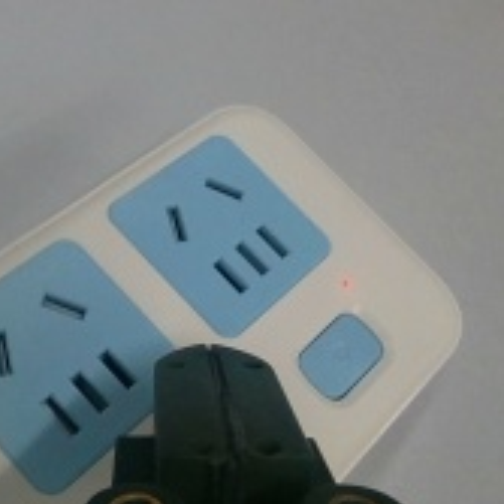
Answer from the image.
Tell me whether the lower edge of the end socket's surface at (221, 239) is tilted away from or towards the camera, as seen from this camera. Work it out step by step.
Normal (right, down, forward): (0.38, -0.49, -0.79)
Result: Towards
